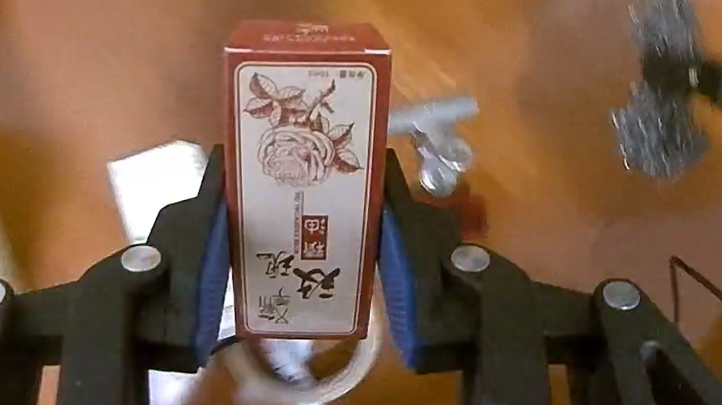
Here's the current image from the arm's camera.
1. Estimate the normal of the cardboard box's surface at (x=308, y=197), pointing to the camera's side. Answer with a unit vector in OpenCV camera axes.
x=0.11, y=0.45, z=-0.89
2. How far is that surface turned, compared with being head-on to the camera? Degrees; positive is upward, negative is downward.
-26
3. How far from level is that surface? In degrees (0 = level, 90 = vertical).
31 degrees
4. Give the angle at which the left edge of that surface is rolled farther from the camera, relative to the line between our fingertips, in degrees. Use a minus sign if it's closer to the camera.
2
